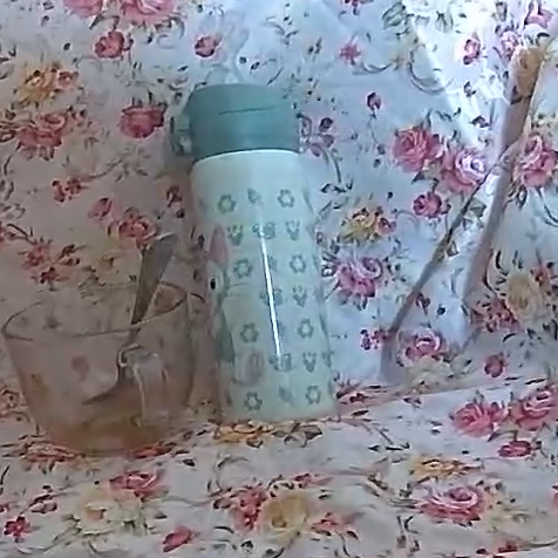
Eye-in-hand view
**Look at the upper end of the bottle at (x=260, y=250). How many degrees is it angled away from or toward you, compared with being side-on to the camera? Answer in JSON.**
{"direction": "away", "degrees": 6}

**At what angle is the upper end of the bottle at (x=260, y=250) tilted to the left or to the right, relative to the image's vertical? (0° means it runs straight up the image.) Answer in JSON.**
{"direction": "left", "degrees": 8}

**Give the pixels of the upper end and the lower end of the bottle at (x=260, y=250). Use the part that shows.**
(x=234, y=82) and (x=281, y=421)

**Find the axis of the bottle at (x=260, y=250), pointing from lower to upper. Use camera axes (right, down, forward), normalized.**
(-0.11, -0.99, 0.06)

